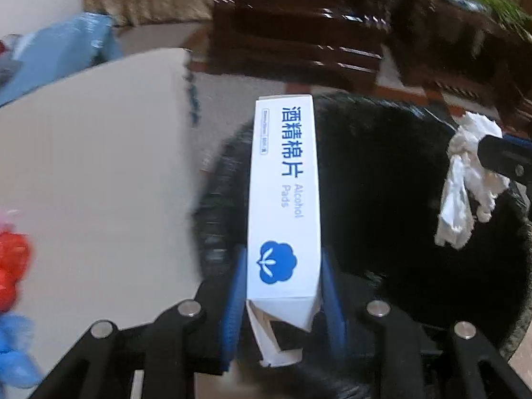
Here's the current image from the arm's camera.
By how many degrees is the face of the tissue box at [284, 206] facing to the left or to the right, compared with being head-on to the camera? left by 2°
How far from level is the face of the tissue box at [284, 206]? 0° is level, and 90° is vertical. 19°
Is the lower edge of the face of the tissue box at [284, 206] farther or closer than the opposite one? closer
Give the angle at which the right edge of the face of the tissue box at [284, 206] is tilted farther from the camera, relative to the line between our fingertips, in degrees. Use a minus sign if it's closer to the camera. -3
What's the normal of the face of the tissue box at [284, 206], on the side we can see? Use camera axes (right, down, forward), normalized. [-0.09, -0.33, -0.94]
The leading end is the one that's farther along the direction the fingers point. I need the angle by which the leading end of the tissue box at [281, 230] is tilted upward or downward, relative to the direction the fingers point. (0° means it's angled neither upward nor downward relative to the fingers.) up by 54°
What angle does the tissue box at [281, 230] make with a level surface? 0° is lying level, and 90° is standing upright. 19°
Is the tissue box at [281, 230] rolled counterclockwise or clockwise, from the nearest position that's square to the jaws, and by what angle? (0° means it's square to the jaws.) CW by 1°
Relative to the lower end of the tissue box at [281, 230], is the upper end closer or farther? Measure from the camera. farther
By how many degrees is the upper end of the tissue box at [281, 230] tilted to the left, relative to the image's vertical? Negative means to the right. -1
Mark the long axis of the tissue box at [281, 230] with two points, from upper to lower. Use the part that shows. [284, 94] and [279, 366]
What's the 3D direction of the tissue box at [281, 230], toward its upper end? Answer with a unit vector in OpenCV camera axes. [0.03, -0.95, 0.30]
